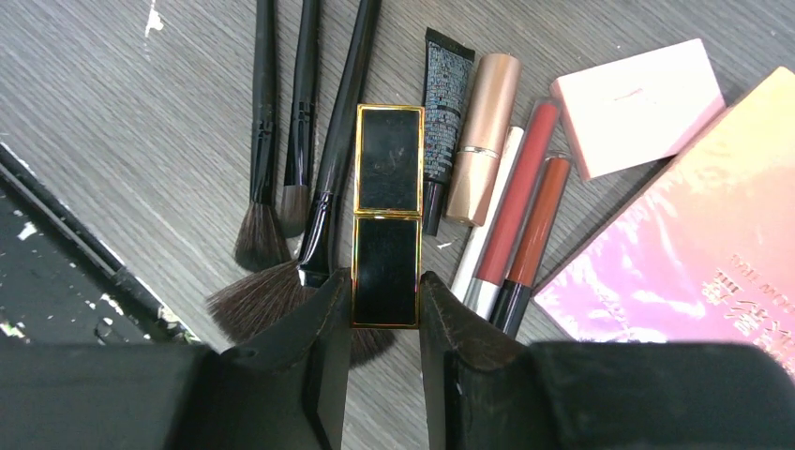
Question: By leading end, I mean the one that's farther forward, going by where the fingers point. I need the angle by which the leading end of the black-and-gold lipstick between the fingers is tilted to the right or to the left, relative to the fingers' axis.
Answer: 1° to the right.

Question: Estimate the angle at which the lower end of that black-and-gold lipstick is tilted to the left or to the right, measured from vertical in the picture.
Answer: 1° to the left.

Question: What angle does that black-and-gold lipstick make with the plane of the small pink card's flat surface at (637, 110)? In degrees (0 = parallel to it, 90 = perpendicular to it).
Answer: 0°.

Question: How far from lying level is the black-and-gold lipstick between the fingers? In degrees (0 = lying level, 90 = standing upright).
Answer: 0°.

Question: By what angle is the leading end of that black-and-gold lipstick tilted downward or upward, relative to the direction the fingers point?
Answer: 35° upward.

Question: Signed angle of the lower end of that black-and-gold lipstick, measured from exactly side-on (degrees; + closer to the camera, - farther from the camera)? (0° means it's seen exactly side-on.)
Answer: 7

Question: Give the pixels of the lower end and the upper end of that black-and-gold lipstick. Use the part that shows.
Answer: (385, 328) and (389, 105)

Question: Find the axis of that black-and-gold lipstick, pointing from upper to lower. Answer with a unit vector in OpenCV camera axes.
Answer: [-0.01, 1.00, -0.10]

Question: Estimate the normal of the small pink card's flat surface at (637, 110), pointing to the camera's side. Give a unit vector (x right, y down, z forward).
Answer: [-0.02, -0.10, -1.00]

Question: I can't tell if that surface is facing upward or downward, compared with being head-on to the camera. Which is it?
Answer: Upward.

